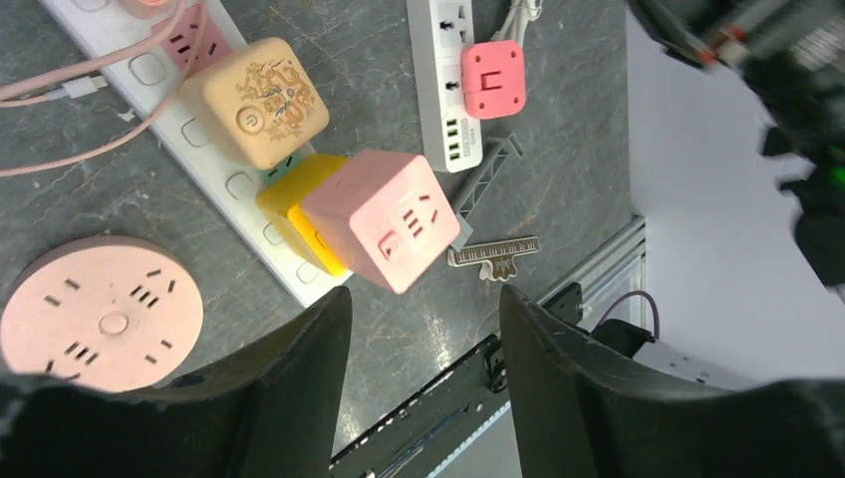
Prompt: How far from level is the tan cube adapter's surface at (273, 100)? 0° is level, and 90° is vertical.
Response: 1°

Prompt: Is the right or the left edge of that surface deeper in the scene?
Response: right

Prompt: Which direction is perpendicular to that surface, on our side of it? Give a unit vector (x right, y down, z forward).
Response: (0.62, 0.22, -0.75)

